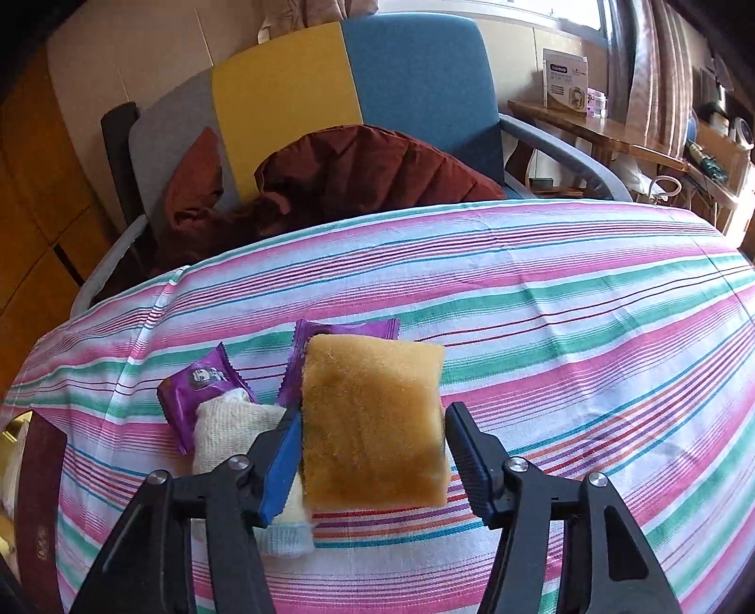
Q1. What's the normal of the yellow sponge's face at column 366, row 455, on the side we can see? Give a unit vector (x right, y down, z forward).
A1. x=-0.07, y=-0.17, z=-0.98

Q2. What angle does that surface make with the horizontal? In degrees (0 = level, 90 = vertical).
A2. 33°.

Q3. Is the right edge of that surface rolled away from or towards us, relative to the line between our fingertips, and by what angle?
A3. Towards by 5°.

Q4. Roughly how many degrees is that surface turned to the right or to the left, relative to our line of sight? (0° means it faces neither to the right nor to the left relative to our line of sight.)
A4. Left by 6°.

